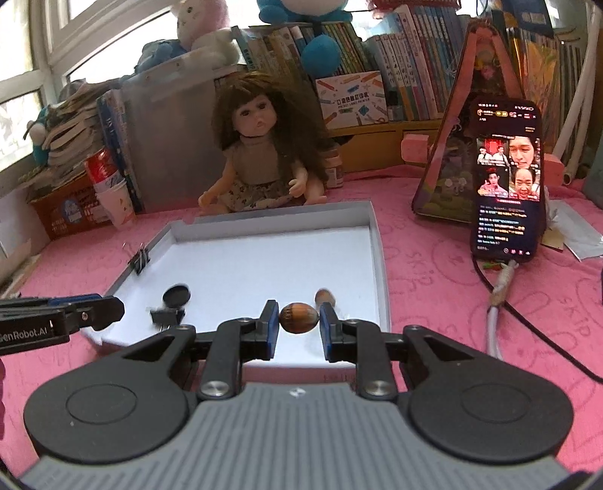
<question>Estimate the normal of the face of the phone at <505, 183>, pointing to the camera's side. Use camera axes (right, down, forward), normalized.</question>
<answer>(-0.56, 0.26, -0.79)</answer>
